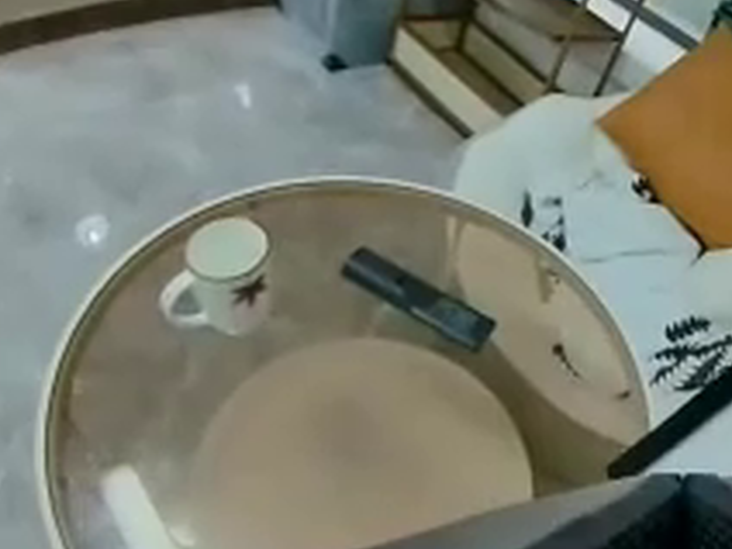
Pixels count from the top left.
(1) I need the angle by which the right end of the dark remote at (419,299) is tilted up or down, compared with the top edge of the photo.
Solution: 30 deg down.
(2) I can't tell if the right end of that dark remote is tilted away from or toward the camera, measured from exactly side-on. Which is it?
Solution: Toward.
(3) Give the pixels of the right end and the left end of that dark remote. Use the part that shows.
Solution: (490,340) and (347,256)
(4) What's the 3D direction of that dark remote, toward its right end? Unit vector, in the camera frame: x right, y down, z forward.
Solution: [0.80, 0.50, -0.34]
